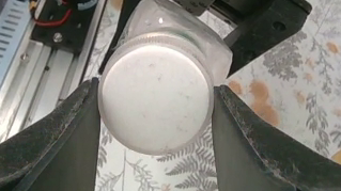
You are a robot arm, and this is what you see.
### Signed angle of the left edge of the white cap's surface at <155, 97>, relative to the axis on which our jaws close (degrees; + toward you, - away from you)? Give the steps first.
Normal (right, down, forward): (-0.02, 0.27, -0.96)
Line between the fingertips: (1.00, 0.00, 0.02)
Result: -2

